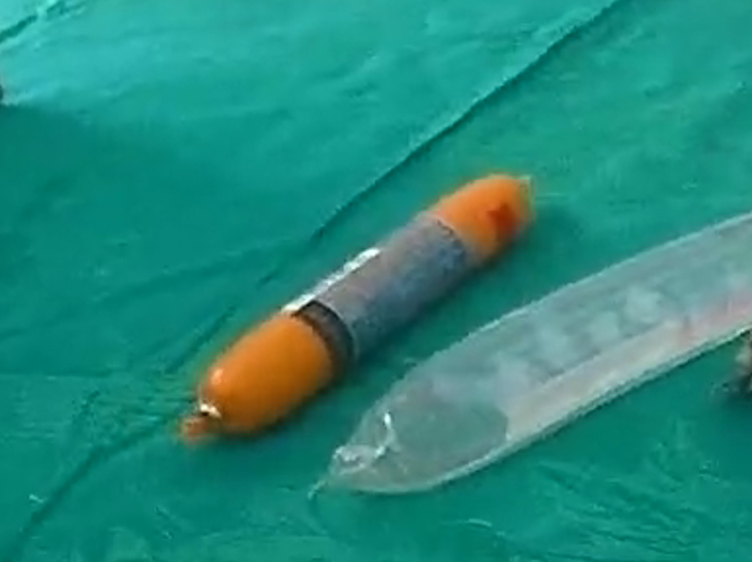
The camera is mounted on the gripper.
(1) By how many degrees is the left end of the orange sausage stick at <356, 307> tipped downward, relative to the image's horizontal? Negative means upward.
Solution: 37
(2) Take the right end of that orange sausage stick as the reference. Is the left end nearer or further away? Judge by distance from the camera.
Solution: nearer
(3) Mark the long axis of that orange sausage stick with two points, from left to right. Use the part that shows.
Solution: <190, 441> and <531, 186>
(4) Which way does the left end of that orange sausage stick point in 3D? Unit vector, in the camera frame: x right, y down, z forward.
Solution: (-0.63, 0.49, -0.60)
